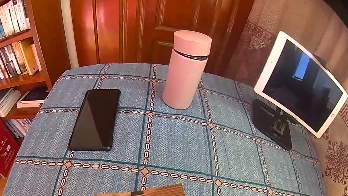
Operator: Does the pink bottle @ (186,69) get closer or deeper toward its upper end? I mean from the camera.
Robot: Closer
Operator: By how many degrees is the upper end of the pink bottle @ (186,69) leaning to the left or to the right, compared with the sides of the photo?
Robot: Right by 16 degrees
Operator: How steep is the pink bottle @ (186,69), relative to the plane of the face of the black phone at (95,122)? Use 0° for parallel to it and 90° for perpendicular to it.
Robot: 90 degrees
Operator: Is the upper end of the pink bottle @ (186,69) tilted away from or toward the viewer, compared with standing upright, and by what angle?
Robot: Toward by 1 degree
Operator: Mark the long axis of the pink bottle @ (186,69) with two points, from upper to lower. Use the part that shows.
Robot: (197,31) and (174,108)
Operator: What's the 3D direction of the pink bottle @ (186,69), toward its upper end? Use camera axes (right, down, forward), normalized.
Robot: x=0.22, y=-0.76, z=-0.61
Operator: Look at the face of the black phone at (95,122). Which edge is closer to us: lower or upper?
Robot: Lower
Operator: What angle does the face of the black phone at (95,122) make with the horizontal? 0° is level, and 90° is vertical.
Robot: 1 degree
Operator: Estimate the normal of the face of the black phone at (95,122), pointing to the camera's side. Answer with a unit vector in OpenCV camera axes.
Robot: x=0.22, y=-0.76, z=-0.61
